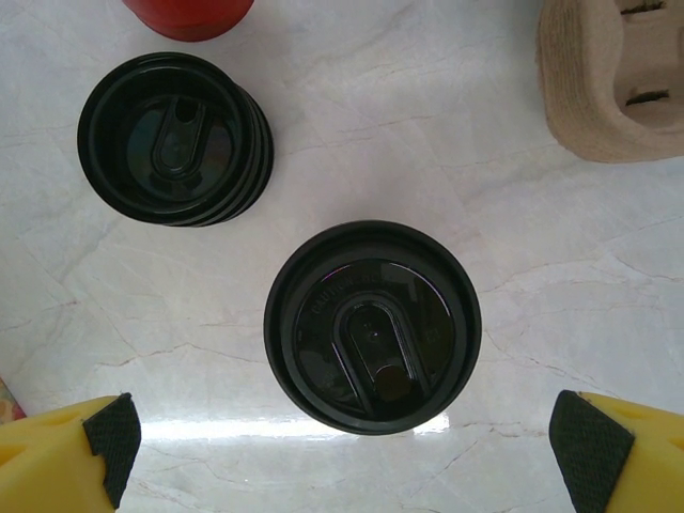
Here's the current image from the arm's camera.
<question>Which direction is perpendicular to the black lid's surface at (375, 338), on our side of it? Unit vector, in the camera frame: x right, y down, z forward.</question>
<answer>(-0.05, 0.02, -1.00)</answer>
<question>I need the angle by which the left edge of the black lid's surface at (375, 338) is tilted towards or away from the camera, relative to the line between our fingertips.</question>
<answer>away by 3 degrees</answer>
